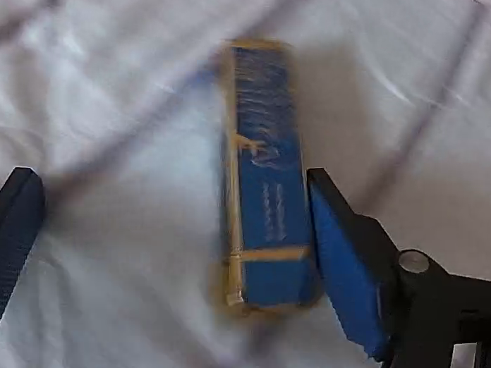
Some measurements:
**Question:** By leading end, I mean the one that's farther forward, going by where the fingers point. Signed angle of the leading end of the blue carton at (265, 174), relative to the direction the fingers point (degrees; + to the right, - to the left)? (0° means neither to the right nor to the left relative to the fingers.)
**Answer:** 4

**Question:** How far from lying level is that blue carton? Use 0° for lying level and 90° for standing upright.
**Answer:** 6°.

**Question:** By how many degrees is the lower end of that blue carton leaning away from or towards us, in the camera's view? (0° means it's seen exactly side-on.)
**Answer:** Towards us by 29°.

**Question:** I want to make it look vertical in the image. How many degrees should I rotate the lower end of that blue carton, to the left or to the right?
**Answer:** Turn it to the left by 5°.

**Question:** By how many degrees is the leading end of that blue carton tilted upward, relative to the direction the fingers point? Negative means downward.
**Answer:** 33

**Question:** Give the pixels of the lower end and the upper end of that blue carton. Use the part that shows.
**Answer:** (273, 309) and (251, 38)

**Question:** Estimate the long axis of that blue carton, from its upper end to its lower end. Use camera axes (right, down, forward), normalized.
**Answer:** [0.05, 0.90, -0.42]

